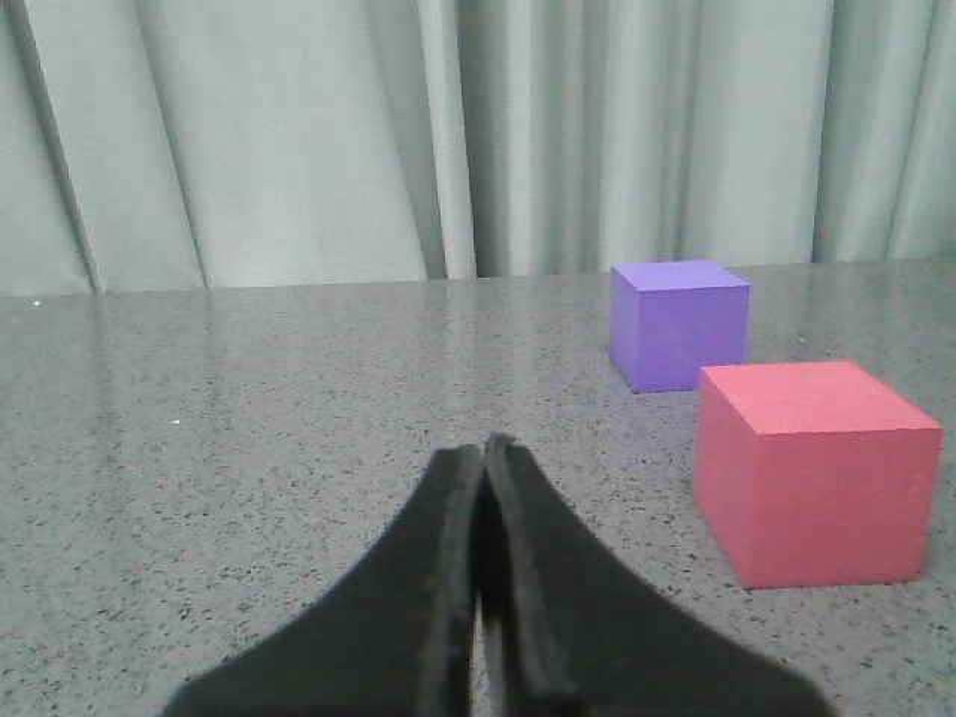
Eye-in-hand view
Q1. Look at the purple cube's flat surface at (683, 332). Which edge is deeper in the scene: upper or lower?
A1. lower

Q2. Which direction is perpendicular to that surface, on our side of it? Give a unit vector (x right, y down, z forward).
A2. [0.06, 0.36, -0.93]

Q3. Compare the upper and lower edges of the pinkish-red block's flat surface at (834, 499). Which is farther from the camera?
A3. lower

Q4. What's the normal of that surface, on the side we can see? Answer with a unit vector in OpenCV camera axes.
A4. [0.00, 0.36, -0.93]

